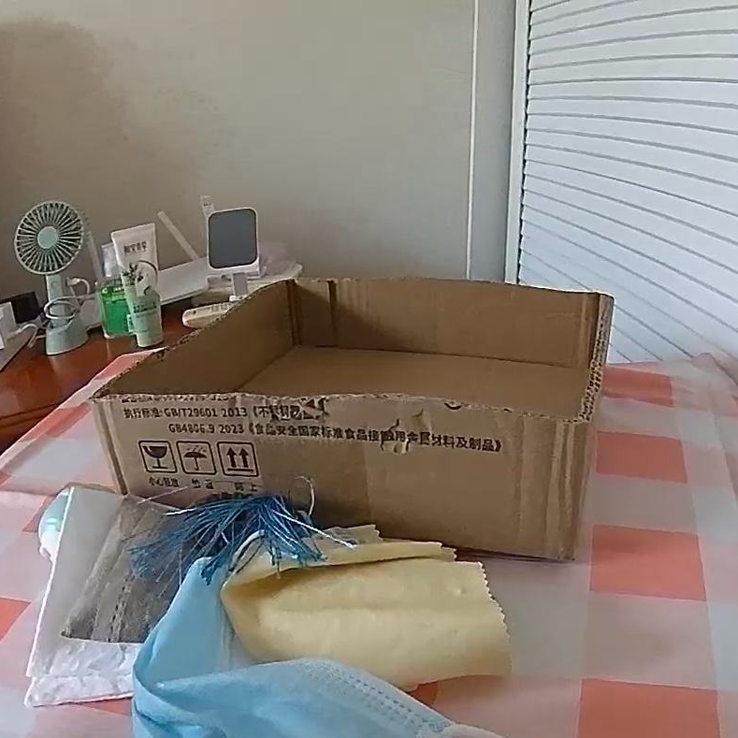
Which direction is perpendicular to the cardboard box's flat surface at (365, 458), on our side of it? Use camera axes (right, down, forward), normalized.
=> x=-0.30, y=0.36, z=-0.88
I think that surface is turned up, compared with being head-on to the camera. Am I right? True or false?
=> false
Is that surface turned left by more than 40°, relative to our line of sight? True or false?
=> false
